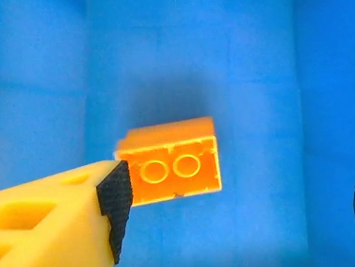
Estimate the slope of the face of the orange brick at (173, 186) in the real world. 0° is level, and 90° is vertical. 6°.
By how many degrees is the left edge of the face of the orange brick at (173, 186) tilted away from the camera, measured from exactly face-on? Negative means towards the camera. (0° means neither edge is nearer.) -3
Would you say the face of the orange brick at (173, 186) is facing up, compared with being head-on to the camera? Nope.
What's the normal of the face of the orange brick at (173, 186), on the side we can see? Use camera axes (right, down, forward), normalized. x=0.05, y=0.15, z=-0.99
